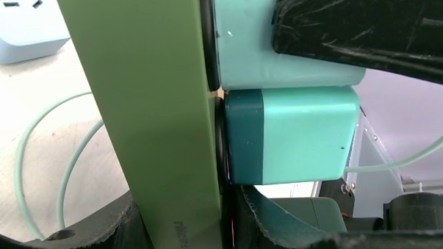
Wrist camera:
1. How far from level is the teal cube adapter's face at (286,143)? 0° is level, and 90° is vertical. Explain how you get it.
Normal (right, down, forward): [-0.01, 0.60, -0.80]
Up: [0.67, -0.25, -0.70]
Result: 66°
